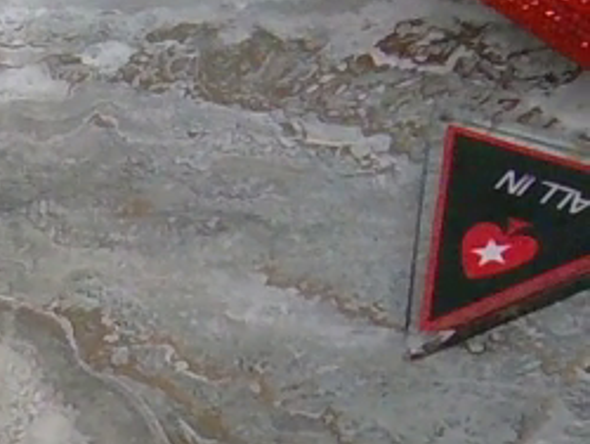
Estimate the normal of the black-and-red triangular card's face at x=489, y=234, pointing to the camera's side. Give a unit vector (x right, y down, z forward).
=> (-0.15, -0.59, -0.79)
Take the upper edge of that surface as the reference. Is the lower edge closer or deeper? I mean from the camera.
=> Closer.
